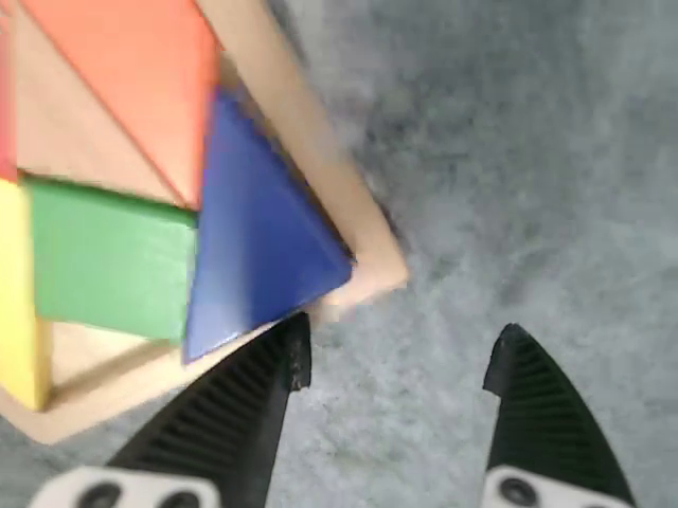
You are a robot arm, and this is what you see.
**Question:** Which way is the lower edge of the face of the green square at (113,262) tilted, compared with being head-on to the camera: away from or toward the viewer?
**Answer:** Away from the viewer.

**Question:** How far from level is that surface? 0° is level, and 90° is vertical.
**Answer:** 0 degrees.

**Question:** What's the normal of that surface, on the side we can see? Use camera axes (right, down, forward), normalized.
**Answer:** x=-0.02, y=0.48, z=-0.87

